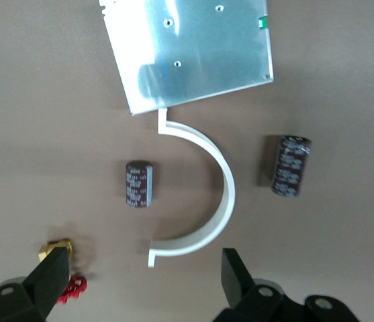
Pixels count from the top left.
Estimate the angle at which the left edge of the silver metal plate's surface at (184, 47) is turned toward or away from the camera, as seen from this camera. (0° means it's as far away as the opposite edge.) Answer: 4 deg toward
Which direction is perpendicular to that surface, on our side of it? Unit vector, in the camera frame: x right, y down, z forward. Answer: [0.07, 0.36, -0.93]
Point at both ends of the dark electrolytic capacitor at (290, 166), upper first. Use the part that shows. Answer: (298, 136) and (282, 195)
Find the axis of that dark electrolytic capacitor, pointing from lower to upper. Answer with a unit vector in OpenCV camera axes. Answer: [0.11, -0.93, -0.35]
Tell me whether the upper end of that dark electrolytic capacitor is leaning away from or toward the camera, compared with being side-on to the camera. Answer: toward
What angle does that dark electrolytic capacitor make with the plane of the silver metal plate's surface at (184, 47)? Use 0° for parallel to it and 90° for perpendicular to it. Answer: 0 deg
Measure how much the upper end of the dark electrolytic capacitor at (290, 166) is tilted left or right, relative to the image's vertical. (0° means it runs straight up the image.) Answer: 15 deg right
